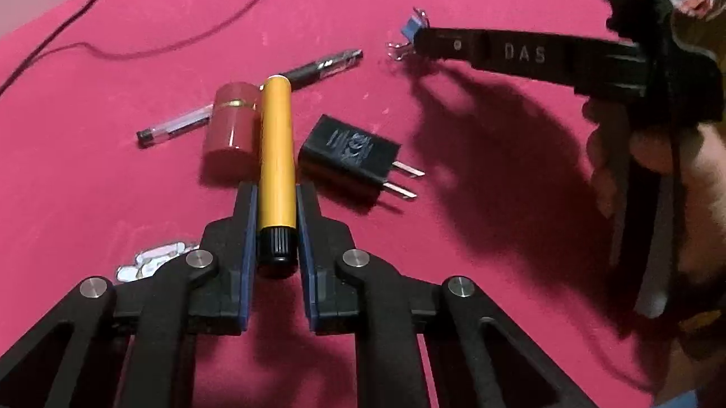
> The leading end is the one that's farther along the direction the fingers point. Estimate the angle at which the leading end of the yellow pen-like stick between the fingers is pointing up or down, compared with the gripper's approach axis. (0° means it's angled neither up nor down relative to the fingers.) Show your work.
Ends: upper column 275, row 75; lower column 277, row 277
Axis, lower to upper (right, down, forward): [-0.14, -0.90, 0.42]
Fingers: [-0.25, -0.51, 0.83]
Result: 33° up
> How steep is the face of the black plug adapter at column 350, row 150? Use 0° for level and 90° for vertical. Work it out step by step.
Normal (right, down, forward): [0.18, -0.44, -0.88]
Up: [0.19, -0.43, -0.88]
Result: 1°
